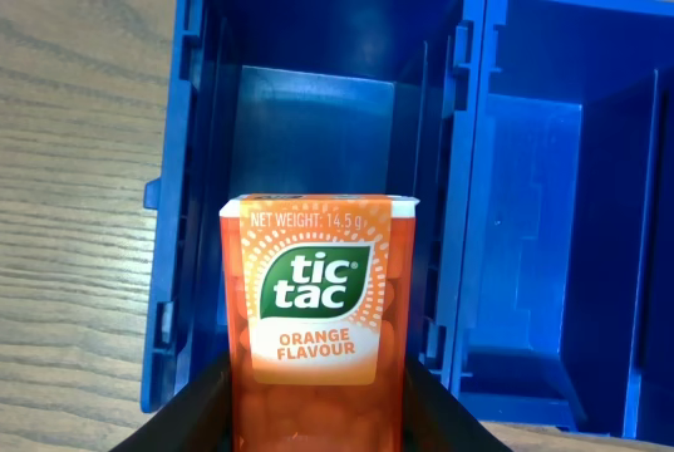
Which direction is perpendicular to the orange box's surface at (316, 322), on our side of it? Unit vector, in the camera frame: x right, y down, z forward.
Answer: [0.09, 0.11, -0.99]
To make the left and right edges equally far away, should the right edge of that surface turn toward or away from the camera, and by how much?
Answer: Turn it 2° toward the camera
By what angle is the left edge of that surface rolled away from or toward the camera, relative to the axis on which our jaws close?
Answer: 5° toward
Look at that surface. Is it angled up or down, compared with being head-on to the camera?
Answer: Down
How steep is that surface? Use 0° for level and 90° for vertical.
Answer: 7°
